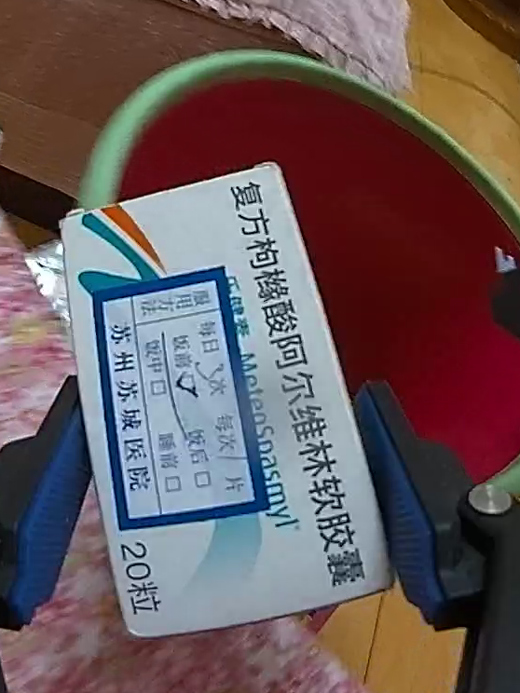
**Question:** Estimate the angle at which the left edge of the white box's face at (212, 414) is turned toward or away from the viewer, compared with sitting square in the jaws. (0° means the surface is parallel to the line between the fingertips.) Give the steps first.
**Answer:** Normal (right, down, forward): [-0.03, -0.25, -0.97]
Line between the fingertips: [1.00, 0.00, 0.06]
Result: 5 deg away

